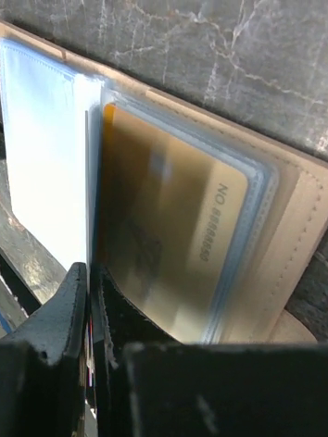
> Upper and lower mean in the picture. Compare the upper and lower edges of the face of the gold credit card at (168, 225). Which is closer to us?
the upper edge
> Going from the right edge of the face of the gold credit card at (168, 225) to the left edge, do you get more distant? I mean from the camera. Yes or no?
yes
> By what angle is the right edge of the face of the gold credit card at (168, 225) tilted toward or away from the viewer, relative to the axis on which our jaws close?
toward the viewer by 54 degrees
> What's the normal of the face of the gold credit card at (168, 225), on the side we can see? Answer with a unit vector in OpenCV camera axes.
(-0.71, 0.30, -0.64)
